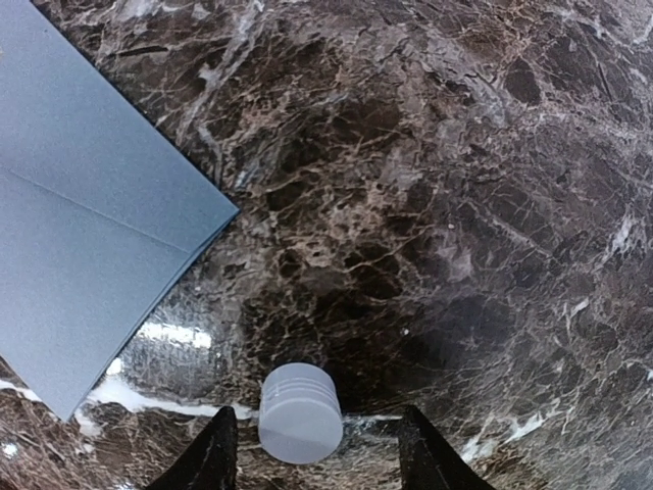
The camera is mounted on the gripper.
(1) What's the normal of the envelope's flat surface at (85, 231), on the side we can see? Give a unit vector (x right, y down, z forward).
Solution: [0.09, 0.12, -0.99]
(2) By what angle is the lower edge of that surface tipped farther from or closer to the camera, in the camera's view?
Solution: Farther from the camera by 6 degrees
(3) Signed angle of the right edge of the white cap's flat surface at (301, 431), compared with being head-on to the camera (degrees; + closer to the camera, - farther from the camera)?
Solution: -2
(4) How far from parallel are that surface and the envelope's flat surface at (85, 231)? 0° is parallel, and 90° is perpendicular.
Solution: 2 degrees
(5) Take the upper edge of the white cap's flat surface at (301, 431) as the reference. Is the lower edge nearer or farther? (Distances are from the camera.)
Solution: Farther
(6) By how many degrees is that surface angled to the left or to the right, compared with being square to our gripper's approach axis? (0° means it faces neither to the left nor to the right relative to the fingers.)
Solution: To the right by 5 degrees
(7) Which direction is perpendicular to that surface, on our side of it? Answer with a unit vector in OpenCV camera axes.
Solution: [0.09, 0.09, -0.99]
